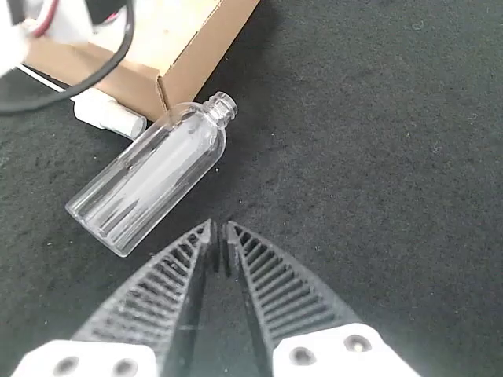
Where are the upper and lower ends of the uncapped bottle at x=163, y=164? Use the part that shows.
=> x=230, y=97 and x=92, y=235
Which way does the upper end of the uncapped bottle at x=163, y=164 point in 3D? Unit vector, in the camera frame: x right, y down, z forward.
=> (0.59, -0.71, 0.38)
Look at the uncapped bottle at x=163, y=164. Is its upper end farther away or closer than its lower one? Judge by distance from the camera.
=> Farther away
